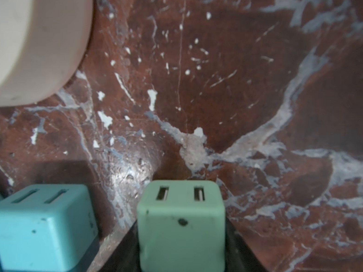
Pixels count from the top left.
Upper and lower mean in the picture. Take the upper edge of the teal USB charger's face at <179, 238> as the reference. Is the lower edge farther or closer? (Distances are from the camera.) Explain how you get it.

Normal (right, down, forward): (-0.04, 0.18, -0.98)
Result: Farther

